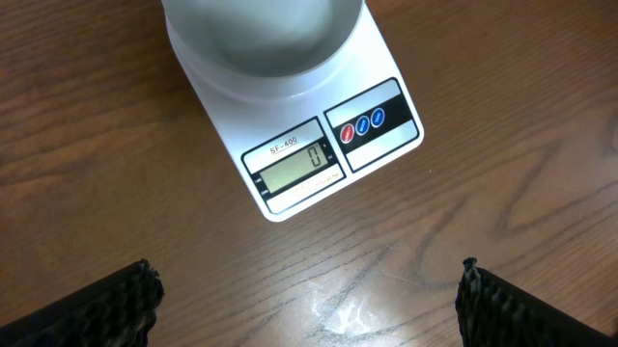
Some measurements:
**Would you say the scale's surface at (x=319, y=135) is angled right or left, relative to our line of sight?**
Right

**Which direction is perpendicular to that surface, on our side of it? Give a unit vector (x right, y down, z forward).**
[0.18, 0.08, -0.98]

